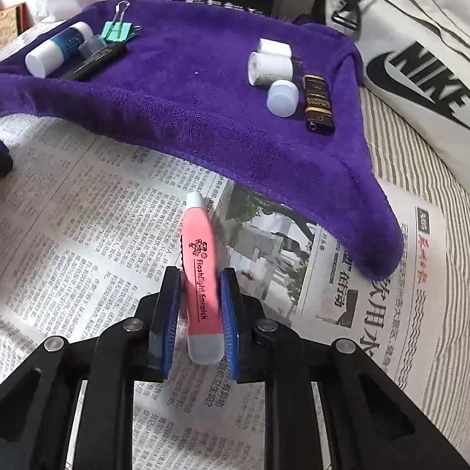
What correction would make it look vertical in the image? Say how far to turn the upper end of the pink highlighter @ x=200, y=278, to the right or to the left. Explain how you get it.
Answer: Ends: upper x=193, y=191; lower x=208, y=364
Result: turn it to the right by 5 degrees
